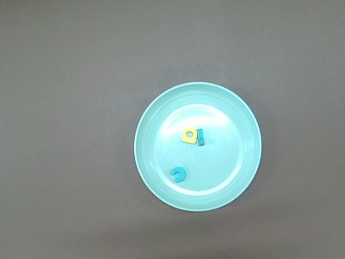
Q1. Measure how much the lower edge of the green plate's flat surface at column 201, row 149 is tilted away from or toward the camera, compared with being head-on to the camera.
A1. 0°

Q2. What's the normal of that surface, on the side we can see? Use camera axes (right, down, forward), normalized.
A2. [-0.03, -0.07, -1.00]

